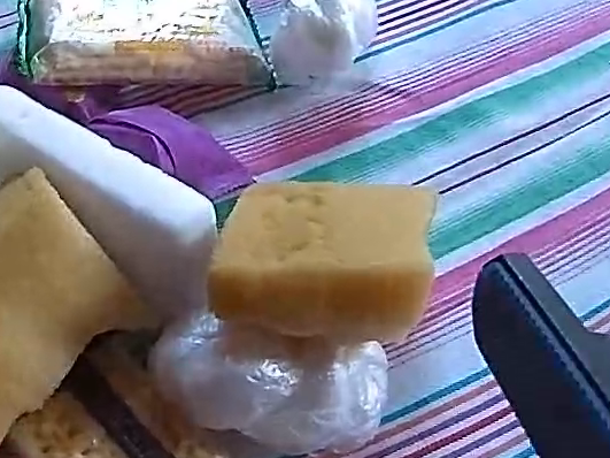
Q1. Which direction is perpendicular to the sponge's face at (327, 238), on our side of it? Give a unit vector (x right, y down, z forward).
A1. (-0.01, -0.87, -0.49)

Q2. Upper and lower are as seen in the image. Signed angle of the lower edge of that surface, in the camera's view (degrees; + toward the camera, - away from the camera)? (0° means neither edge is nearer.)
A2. 60

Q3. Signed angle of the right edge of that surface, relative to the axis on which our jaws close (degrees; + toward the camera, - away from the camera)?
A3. 4

